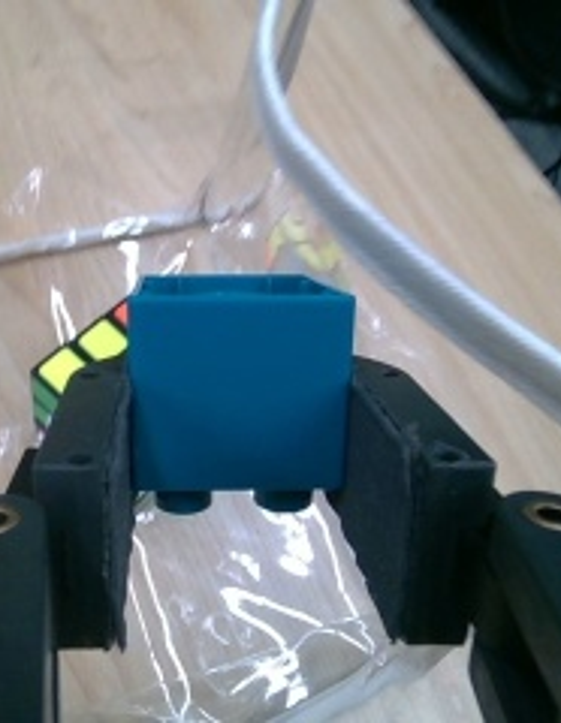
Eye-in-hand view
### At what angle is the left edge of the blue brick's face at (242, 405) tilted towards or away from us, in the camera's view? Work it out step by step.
Normal (right, down, forward): (0.15, 0.20, -0.97)
Result: 6° towards.

